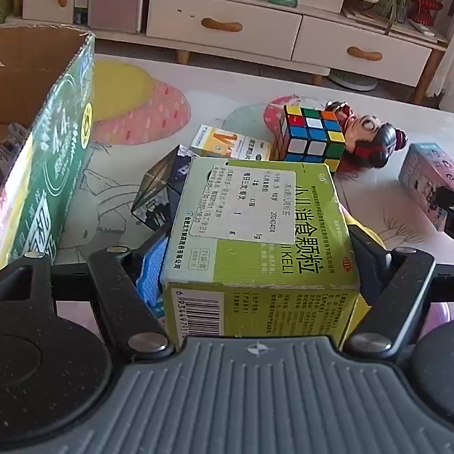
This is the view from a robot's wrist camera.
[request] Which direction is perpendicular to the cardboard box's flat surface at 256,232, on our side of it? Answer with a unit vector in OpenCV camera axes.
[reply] (0.02, -0.69, -0.72)
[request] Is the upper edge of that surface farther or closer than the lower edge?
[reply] farther
